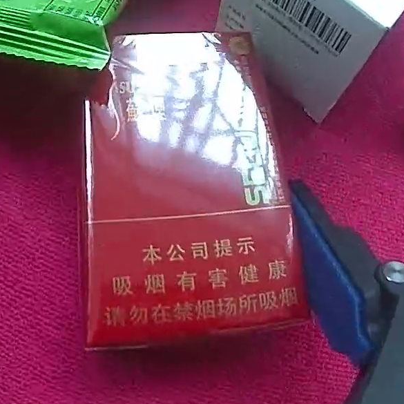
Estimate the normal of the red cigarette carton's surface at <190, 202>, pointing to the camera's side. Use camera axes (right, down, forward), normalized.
(0.14, -0.27, -0.95)

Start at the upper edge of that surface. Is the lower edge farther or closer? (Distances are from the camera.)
Closer

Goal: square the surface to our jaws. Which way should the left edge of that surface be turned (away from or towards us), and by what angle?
Turn it towards us by 2 degrees

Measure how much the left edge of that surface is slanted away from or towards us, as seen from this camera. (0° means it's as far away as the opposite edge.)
Towards us by 7 degrees

